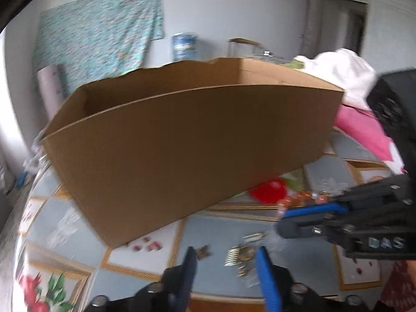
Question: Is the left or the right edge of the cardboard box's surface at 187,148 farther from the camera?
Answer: the right edge

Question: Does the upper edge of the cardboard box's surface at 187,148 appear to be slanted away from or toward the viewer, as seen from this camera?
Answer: toward the viewer

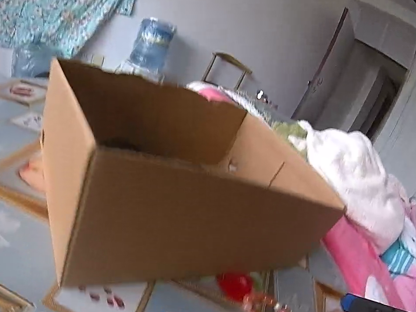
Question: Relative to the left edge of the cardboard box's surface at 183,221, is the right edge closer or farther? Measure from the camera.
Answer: farther

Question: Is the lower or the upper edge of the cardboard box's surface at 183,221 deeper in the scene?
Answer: the lower edge

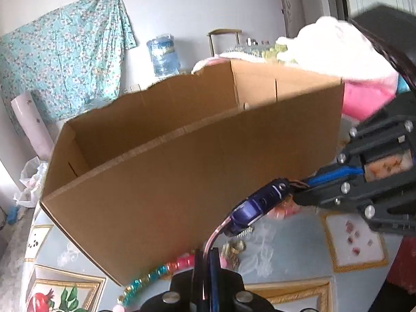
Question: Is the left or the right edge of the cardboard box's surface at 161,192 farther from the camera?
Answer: the right edge

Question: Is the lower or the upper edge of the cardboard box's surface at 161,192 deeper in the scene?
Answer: the lower edge

